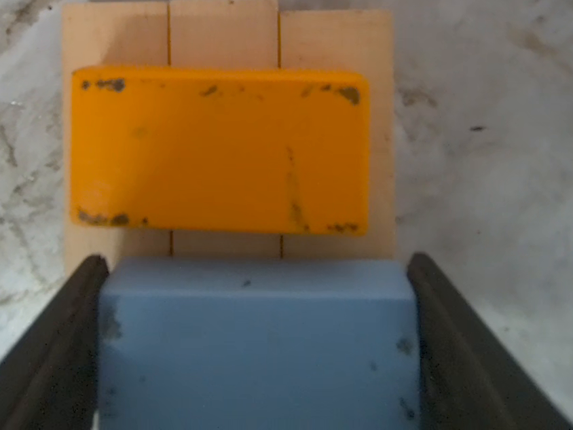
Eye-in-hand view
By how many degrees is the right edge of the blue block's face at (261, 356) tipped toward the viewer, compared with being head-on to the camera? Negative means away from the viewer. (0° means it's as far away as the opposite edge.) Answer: -1
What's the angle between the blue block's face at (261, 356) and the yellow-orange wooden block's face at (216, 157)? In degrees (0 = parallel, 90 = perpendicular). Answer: 5°
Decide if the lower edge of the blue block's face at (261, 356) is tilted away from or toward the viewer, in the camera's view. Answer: away
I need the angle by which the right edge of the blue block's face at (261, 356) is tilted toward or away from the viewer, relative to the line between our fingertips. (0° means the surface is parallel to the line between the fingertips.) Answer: 0°
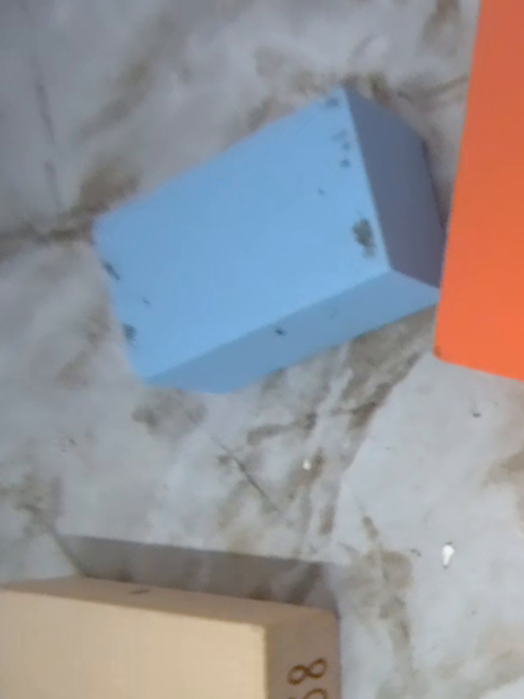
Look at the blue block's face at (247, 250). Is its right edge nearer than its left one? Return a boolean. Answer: true
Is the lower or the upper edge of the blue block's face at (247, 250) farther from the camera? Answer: upper
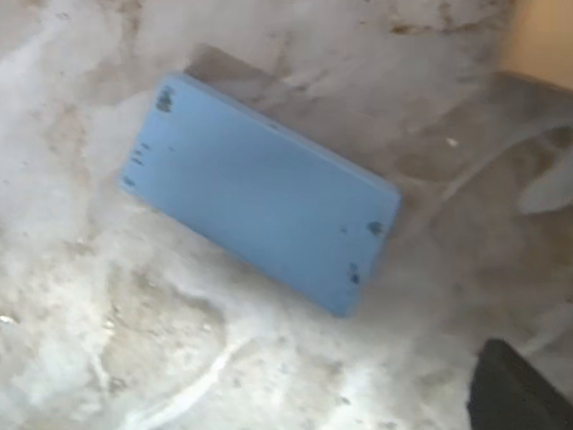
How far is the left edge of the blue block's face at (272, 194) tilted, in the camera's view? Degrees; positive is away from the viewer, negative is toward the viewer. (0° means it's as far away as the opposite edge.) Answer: 8
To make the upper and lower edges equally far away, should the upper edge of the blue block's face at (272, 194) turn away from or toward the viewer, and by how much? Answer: turn it 10° away from the viewer
